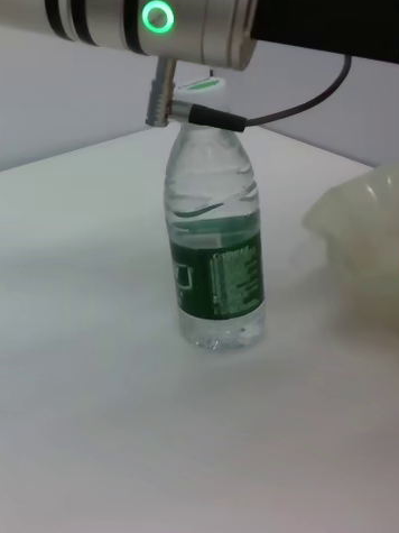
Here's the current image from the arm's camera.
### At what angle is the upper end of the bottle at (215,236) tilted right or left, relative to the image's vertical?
left by 5 deg

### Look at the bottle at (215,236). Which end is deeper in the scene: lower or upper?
lower

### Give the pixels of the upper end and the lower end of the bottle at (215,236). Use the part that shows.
(204,121) and (225,350)

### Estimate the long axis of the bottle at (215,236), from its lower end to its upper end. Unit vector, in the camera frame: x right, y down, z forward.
[-0.09, -0.91, -0.40]

